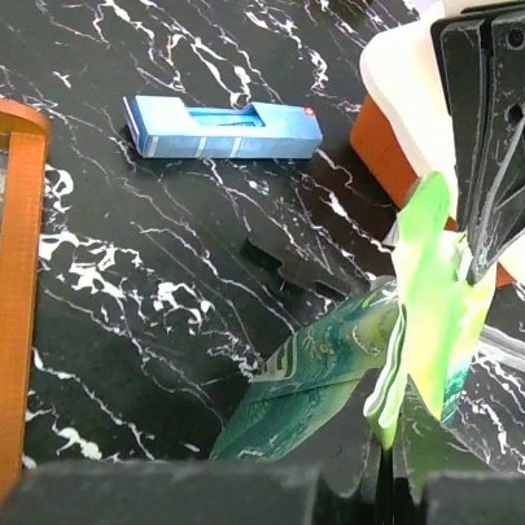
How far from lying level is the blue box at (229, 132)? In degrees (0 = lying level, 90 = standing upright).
1 degree
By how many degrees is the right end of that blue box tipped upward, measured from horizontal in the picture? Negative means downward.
0
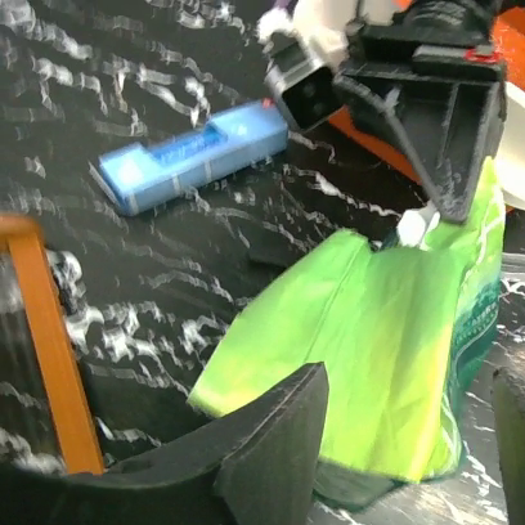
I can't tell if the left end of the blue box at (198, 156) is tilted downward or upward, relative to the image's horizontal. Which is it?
down
